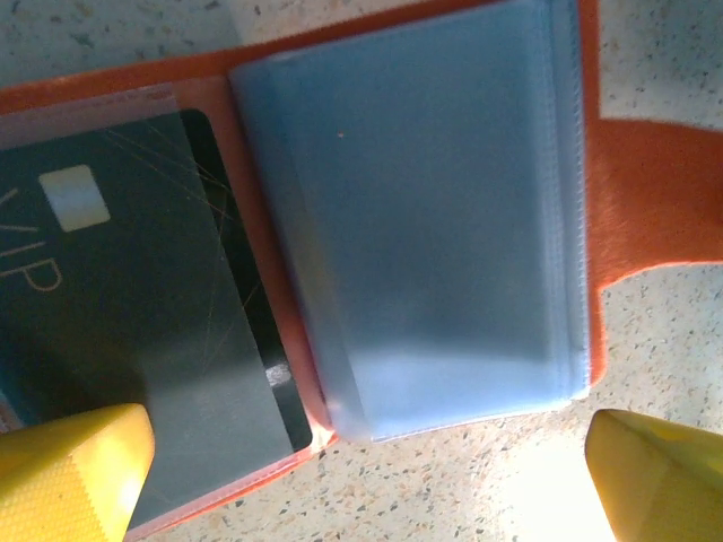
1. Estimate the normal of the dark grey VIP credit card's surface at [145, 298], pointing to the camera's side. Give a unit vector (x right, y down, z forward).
[0.40, 0.24, -0.88]
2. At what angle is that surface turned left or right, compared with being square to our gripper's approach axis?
25 degrees right
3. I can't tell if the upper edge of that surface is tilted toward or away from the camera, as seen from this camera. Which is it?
toward the camera
